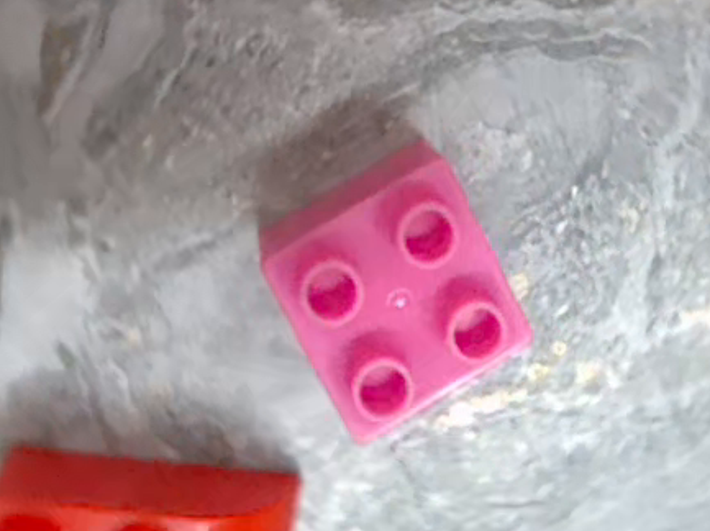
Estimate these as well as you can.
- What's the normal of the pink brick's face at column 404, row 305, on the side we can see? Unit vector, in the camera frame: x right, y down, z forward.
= x=0.09, y=0.25, z=-0.96
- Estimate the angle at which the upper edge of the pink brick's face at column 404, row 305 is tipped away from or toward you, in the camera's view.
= toward by 17°
